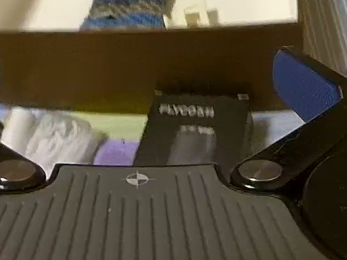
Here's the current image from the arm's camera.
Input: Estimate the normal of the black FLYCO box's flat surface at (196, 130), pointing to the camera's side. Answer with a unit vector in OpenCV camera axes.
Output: [-0.21, -0.47, -0.86]
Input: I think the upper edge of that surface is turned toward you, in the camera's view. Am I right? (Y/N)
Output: N
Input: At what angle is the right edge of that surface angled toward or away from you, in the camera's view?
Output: 11 degrees toward
